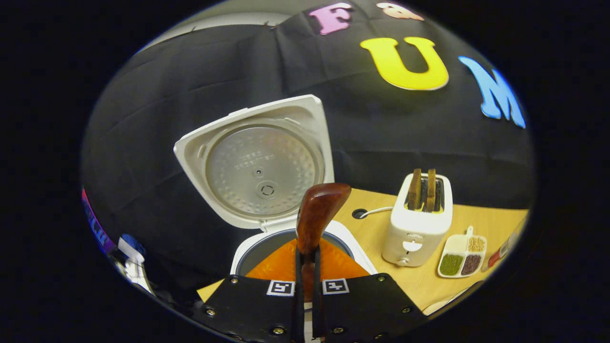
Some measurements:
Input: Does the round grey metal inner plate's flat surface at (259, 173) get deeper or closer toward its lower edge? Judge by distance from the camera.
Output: Deeper
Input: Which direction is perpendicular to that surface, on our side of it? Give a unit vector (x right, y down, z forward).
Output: [0.17, 0.47, -0.87]
